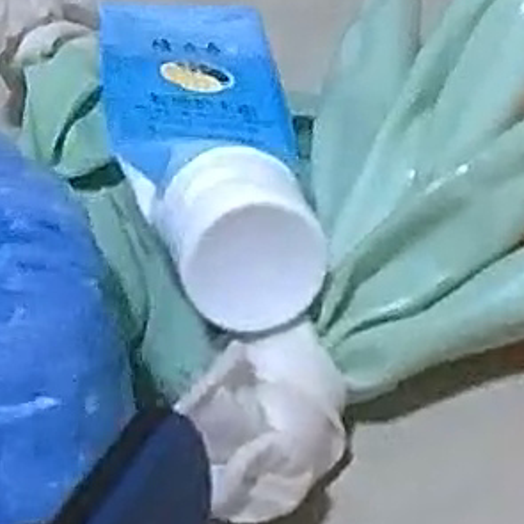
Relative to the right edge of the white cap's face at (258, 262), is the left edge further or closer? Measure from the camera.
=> closer
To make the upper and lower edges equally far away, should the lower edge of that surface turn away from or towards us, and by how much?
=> turn it towards us by 27°
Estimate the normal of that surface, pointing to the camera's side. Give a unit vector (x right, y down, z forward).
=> [0.18, 0.45, -0.88]
